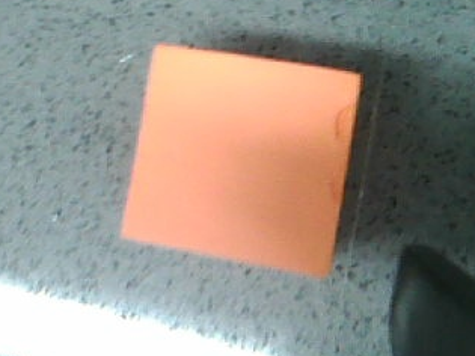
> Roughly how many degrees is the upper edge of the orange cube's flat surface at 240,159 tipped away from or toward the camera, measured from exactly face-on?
Away from the camera by 1°
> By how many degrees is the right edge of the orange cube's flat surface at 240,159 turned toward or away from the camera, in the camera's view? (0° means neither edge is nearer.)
Toward the camera by 4°
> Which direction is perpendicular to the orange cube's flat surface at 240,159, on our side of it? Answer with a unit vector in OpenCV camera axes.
x=-0.08, y=0.00, z=-1.00
